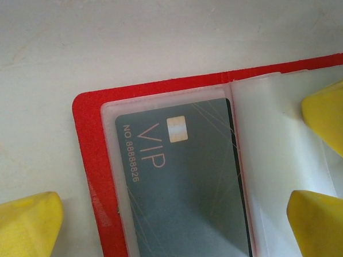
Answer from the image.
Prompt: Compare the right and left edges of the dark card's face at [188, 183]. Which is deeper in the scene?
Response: Right

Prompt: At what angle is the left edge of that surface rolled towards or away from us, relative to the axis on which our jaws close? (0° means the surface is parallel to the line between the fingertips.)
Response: Towards by 12°

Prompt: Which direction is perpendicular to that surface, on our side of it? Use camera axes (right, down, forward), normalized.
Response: (0.20, 0.05, -0.98)

